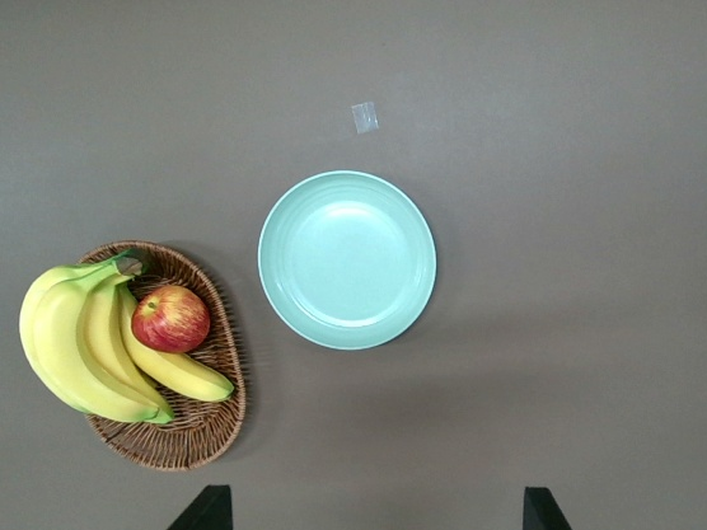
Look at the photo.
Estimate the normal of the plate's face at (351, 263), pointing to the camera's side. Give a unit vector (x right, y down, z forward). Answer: x=-0.16, y=0.10, z=-0.98
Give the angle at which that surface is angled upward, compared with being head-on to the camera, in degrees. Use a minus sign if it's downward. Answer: -6
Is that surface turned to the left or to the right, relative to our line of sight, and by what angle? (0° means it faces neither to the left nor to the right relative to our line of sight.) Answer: 9° left.
